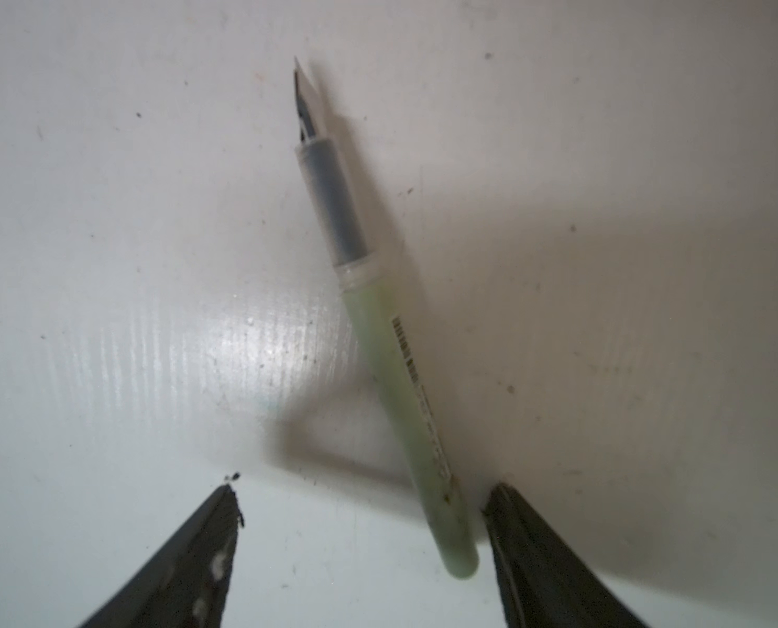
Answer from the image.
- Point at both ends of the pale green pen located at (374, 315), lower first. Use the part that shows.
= (468, 578) and (285, 67)
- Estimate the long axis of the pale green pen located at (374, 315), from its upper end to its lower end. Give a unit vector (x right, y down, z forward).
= x=0.34, y=0.92, z=0.22
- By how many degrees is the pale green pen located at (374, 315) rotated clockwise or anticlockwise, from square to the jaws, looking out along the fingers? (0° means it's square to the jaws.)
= 21° anticlockwise
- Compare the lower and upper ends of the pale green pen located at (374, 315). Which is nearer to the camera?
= upper
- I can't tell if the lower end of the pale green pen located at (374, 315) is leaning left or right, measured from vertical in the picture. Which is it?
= right
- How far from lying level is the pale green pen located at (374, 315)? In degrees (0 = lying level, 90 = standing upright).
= 1°
